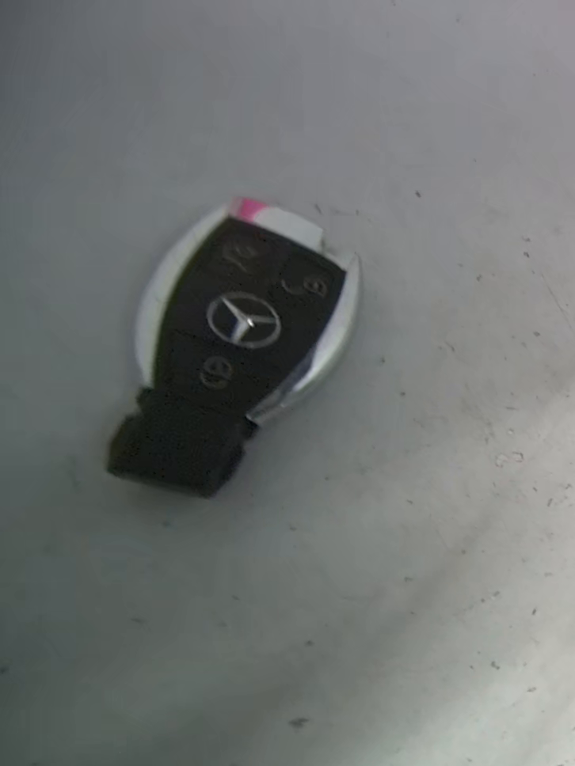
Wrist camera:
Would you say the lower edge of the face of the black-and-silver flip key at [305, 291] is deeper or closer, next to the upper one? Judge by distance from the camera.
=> closer
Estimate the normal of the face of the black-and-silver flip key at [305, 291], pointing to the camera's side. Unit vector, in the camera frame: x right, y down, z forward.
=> (-0.01, -0.29, -0.96)
